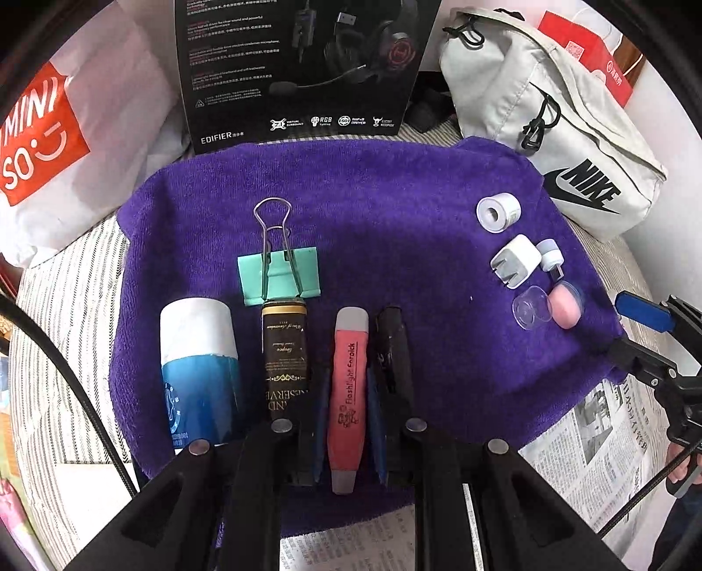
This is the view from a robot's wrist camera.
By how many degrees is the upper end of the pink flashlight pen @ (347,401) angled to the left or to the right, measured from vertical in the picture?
to the right by 4 degrees
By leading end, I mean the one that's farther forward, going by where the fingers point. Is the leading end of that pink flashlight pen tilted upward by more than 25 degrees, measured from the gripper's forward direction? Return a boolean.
true
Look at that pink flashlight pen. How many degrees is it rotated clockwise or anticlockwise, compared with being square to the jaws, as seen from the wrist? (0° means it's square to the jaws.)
clockwise by 6 degrees
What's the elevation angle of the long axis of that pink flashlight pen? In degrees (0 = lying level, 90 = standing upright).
1 degree
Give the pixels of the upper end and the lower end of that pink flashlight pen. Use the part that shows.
(354,307) and (340,494)
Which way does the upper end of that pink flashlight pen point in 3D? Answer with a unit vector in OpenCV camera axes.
x=0.06, y=-0.85, z=0.52
